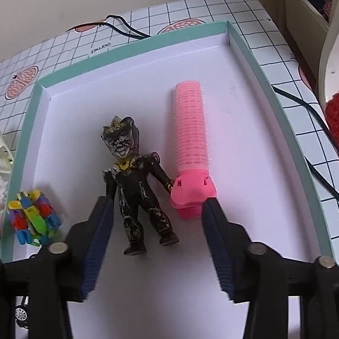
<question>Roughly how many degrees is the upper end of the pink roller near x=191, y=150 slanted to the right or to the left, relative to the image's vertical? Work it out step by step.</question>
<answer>Ends: upper x=188, y=81; lower x=192, y=218
Result: to the left by 2 degrees</answer>
